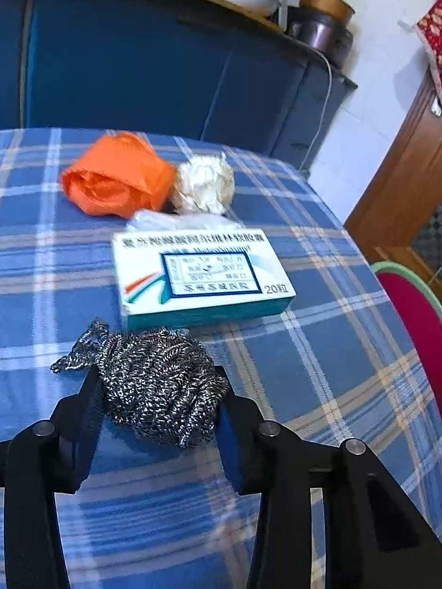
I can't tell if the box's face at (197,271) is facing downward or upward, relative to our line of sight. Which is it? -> Up.
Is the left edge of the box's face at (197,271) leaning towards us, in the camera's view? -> Yep.
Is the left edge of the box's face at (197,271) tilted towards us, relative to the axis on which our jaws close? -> Yep.
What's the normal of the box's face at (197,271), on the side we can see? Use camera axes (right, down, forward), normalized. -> [0.33, -0.53, -0.78]
